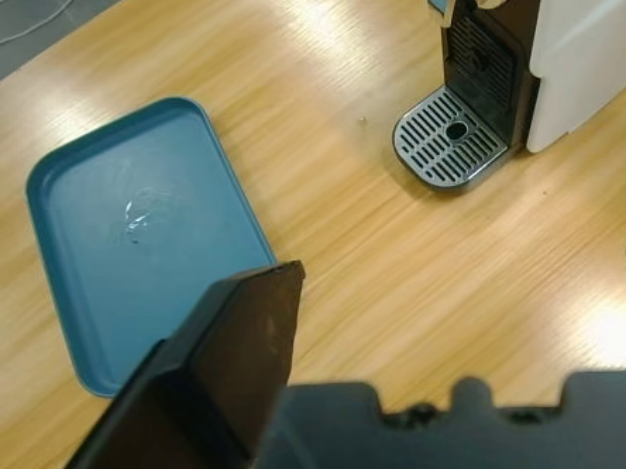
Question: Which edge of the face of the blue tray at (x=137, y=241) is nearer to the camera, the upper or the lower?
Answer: the lower edge

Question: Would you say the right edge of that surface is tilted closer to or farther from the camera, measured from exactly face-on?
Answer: closer to the camera

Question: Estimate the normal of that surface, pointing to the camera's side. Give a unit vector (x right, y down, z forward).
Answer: x=-0.31, y=-0.37, z=-0.88

